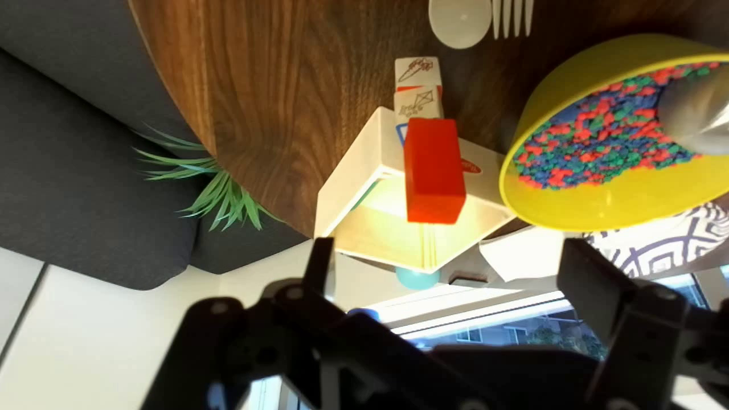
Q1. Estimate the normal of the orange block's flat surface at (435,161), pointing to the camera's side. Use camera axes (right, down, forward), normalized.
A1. (0.00, -0.56, -0.83)

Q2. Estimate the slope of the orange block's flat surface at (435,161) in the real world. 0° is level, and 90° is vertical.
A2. 89°

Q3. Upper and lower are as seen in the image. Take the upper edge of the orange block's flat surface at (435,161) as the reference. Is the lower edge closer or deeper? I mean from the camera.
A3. closer

